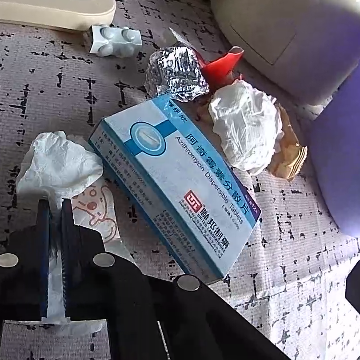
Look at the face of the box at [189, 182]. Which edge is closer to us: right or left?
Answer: The left edge.
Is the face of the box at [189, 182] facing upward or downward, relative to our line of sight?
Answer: Upward.
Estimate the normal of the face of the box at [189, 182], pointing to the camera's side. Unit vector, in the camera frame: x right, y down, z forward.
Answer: x=0.60, y=-0.45, z=-0.66
